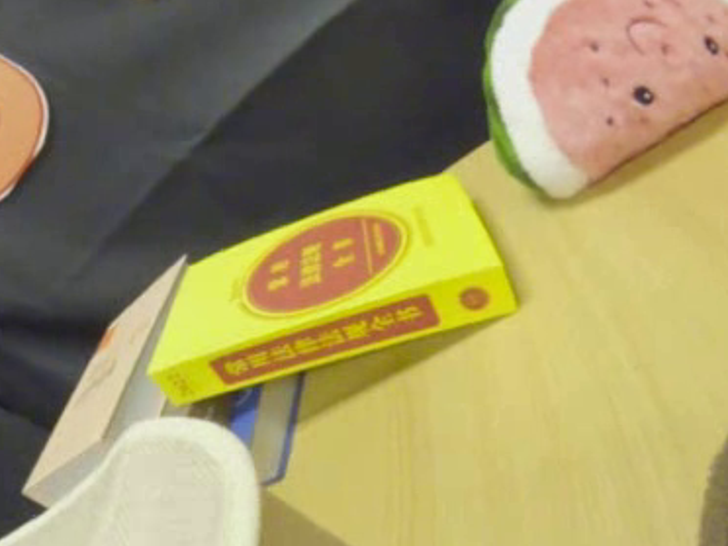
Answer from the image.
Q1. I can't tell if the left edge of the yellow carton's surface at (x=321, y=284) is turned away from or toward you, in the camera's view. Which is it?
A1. Away from me.

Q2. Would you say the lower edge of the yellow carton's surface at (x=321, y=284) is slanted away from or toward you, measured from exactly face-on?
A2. Toward me.

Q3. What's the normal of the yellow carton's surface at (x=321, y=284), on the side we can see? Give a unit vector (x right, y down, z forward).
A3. x=-0.40, y=-0.78, z=-0.49

